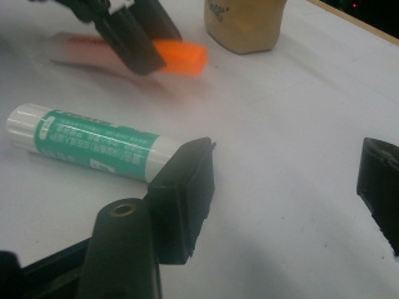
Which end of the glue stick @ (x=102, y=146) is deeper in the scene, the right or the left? Left
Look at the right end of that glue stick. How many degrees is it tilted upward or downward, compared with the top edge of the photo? 13 degrees down
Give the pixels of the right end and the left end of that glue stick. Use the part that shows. (x=175, y=163) and (x=6, y=123)
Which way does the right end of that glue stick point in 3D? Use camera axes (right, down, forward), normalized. [0.94, 0.23, -0.24]
